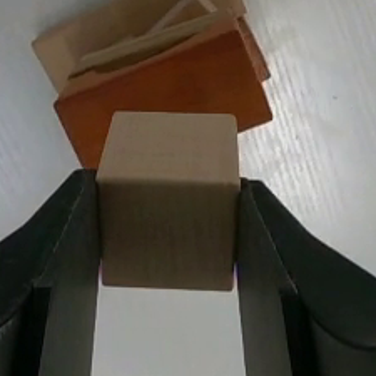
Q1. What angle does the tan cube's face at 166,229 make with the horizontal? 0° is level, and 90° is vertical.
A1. 9 degrees

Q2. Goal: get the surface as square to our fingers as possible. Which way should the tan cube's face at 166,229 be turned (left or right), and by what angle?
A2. turn it 3 degrees right

